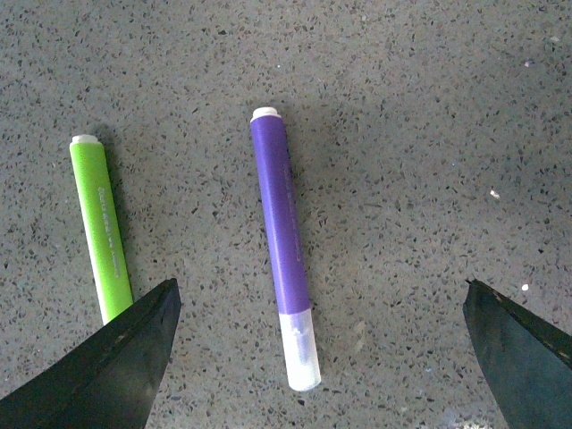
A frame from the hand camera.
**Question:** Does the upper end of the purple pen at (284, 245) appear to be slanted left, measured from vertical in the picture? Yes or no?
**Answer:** yes

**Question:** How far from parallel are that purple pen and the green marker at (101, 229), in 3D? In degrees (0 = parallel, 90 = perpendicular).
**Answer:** 4°

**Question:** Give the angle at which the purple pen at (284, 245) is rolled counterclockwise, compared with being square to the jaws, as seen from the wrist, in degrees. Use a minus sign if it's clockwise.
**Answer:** 11

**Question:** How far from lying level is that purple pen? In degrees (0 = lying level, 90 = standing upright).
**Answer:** 1°

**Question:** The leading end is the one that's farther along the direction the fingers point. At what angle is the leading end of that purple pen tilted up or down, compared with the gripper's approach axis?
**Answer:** 56° up

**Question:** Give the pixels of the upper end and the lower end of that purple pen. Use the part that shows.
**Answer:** (264, 107) and (305, 390)

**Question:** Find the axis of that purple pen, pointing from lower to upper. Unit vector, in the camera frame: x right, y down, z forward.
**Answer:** [-0.14, -0.99, 0.08]

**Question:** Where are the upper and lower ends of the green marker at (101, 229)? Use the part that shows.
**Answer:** (84, 135) and (119, 320)

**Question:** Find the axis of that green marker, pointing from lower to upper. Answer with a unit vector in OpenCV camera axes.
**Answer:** [-0.21, -0.98, 0.06]

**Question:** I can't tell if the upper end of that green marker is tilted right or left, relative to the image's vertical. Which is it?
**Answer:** left

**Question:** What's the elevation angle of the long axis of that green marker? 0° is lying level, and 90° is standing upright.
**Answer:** 2°

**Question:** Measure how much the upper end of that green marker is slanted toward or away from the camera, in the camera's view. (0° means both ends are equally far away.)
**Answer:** 7° away

